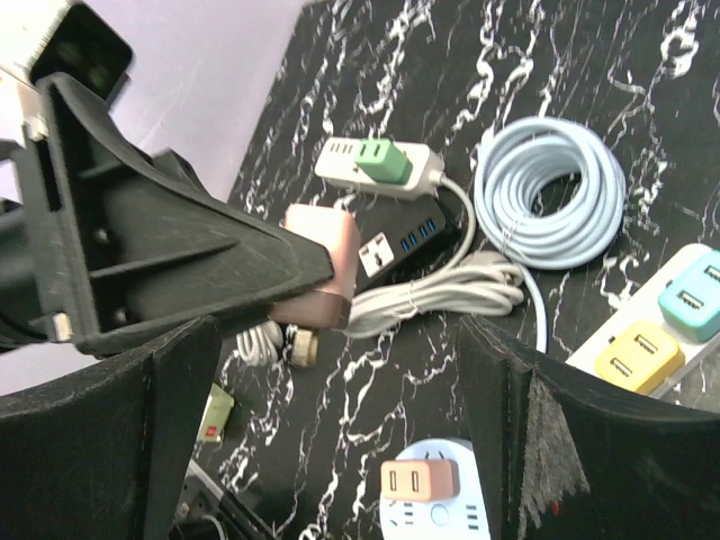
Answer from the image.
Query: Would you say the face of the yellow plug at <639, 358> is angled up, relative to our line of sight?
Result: Yes.
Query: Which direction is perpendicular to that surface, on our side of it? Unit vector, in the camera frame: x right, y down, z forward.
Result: x=-0.62, y=-0.30, z=-0.72
